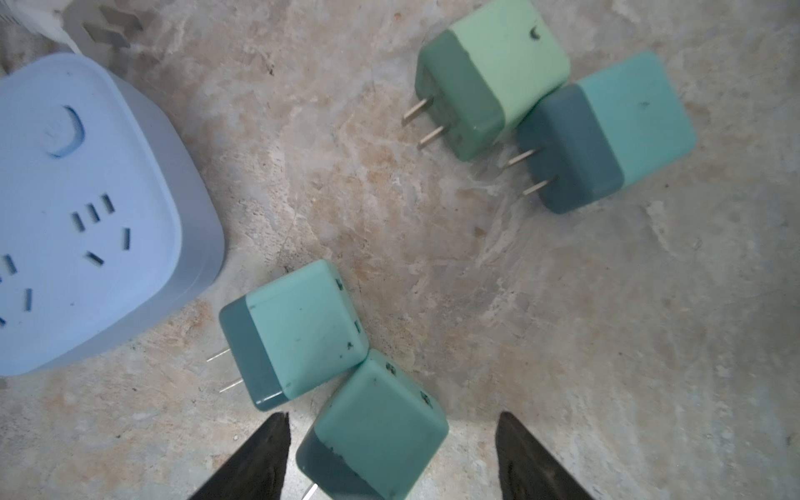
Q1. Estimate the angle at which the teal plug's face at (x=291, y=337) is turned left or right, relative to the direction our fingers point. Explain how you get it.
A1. Normal (right, down, forward): x=0.10, y=-0.11, z=-0.99
Fingers: x=-0.06, y=-0.39, z=0.92
Result: right by 2°

